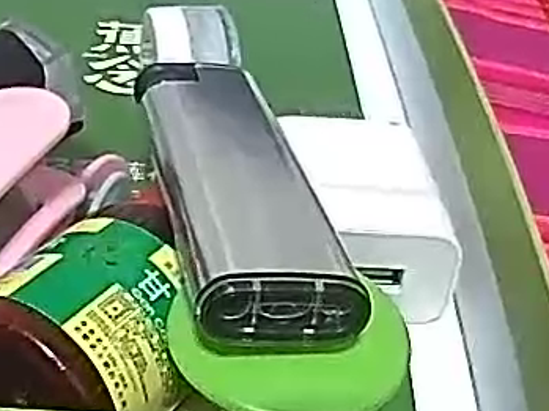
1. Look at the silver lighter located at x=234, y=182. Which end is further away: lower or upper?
The upper end.
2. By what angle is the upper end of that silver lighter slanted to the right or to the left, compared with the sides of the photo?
To the left by 20°.
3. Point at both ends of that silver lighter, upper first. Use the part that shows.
x=165, y=5 and x=297, y=362
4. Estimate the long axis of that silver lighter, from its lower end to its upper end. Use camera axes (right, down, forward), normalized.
x=-0.19, y=-0.46, z=0.87
